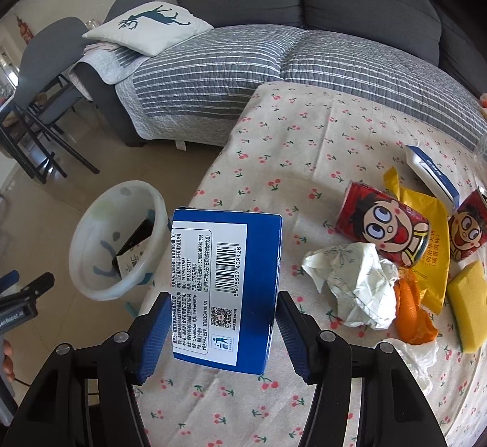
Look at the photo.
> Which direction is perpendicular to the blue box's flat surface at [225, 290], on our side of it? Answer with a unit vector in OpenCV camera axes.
x=-0.16, y=-0.02, z=-0.99
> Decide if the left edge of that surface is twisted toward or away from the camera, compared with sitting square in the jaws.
away
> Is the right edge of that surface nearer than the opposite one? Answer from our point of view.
yes
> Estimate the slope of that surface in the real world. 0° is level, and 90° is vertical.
28°
